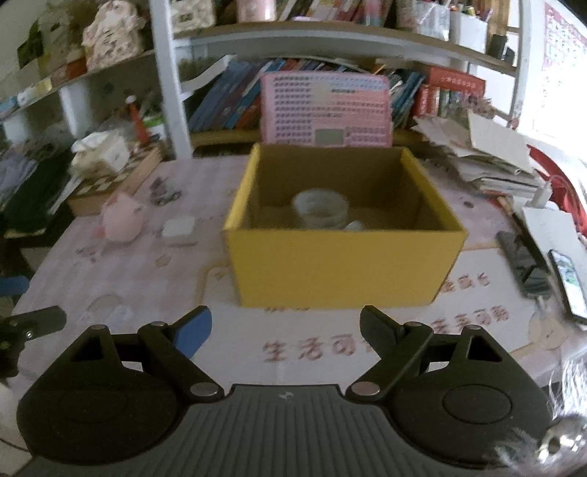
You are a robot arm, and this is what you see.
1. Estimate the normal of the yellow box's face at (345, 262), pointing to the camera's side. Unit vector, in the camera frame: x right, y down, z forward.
[-0.02, 0.66, -0.75]
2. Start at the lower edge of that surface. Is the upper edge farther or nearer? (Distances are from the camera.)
nearer
